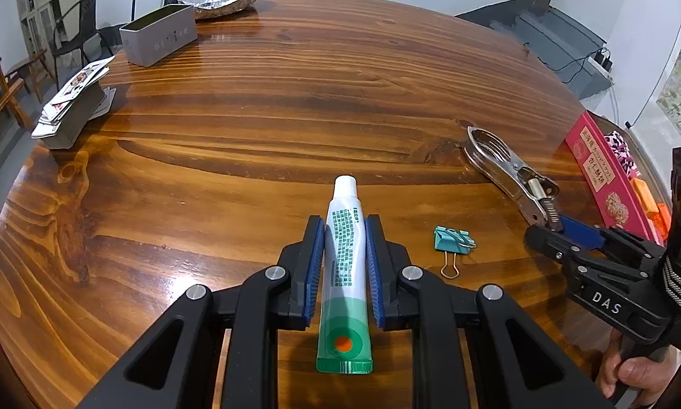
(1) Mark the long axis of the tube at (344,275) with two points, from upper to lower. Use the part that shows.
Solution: (345,175) and (343,374)
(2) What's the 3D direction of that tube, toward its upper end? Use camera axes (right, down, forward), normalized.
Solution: (0.02, -0.77, 0.64)
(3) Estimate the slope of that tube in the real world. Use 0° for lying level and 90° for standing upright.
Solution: 7 degrees
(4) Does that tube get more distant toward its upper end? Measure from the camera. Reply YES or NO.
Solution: YES
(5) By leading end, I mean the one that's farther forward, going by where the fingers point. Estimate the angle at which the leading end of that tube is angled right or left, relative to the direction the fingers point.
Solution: 1 degree right
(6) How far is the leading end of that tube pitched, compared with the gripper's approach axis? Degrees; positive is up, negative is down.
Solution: 24
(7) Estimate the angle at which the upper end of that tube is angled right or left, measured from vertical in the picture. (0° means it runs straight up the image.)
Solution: 1 degree right
